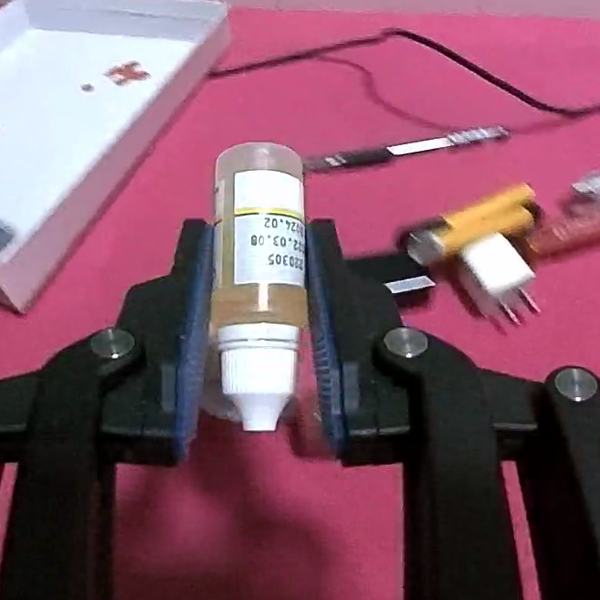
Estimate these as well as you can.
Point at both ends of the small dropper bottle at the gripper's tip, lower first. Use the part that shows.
256,430 and 261,142
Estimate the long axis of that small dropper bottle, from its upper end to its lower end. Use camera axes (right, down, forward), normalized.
(0.02, 0.96, -0.28)
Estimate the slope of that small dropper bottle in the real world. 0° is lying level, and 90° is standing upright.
18 degrees
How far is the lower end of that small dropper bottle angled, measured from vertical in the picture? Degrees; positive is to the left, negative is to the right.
1
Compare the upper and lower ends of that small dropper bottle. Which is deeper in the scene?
The upper end
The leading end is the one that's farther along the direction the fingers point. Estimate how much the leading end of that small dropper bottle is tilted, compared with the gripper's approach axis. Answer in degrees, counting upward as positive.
37
